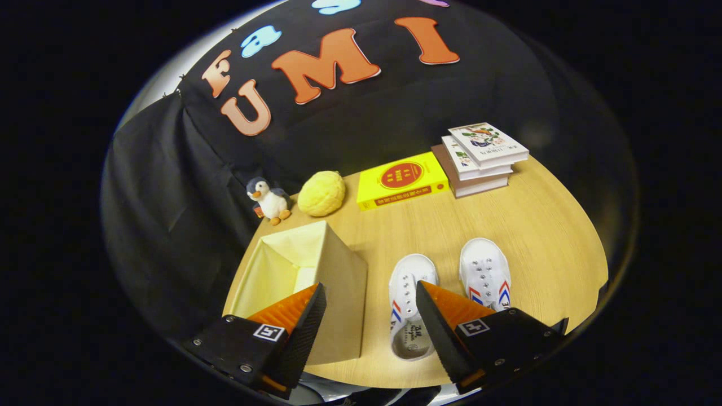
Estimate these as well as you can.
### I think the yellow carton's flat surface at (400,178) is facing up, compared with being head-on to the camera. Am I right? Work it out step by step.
Normal (right, down, forward): [-0.42, -0.70, -0.58]
Result: yep

